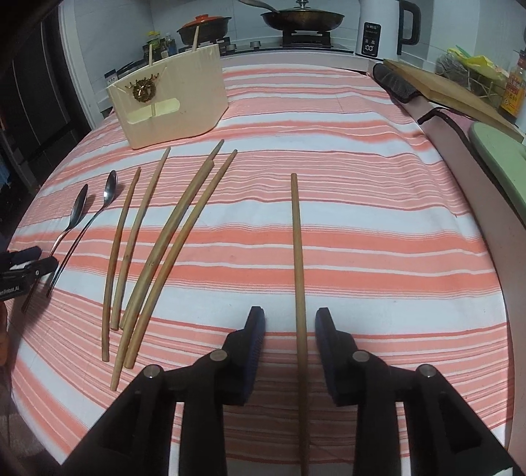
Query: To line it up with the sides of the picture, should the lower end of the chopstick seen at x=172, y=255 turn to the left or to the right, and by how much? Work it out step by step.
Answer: Ends: lower x=127, y=368; upper x=237, y=150
Result: Turn it to the right by 27 degrees.
